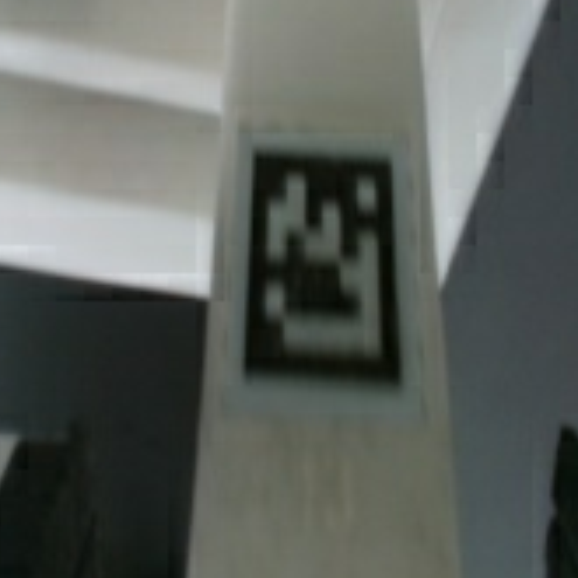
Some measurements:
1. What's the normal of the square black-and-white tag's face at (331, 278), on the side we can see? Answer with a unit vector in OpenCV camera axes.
x=0.02, y=-0.42, z=-0.91
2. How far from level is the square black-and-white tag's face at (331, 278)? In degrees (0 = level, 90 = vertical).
80 degrees
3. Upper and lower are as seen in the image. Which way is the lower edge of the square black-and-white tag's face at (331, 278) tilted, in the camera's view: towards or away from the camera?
towards
